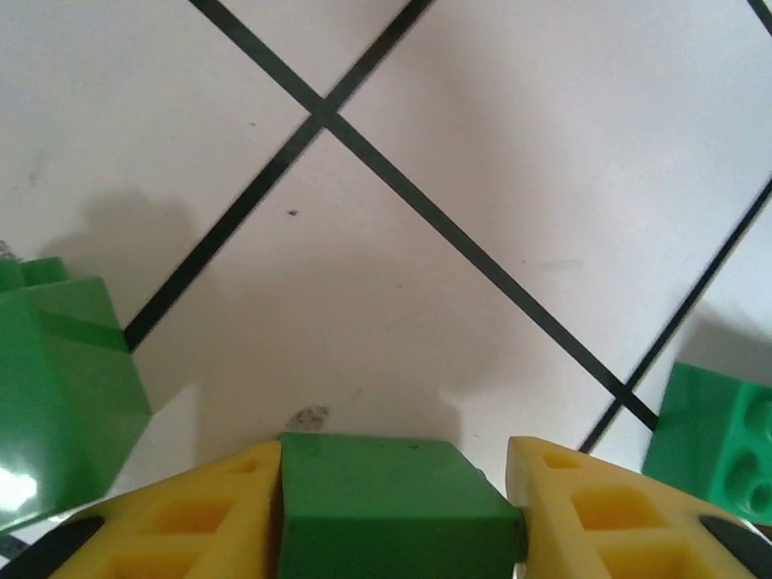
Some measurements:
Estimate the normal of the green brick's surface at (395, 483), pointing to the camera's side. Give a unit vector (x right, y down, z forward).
x=0.13, y=-0.99, z=-0.03
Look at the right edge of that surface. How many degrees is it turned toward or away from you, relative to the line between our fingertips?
away from me by 7°
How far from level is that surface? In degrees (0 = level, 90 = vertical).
89°
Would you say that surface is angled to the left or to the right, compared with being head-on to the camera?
to the right
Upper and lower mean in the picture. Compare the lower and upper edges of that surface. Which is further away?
the upper edge
